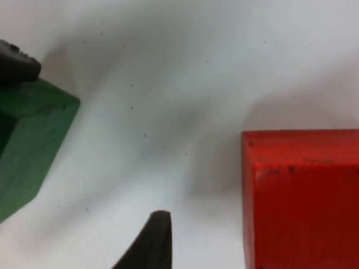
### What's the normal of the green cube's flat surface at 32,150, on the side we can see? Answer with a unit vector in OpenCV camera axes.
[0.89, 0.46, -0.01]

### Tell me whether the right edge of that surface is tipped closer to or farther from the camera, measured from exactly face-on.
farther

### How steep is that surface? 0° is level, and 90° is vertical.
90°

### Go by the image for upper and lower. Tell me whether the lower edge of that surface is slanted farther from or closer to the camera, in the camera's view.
farther

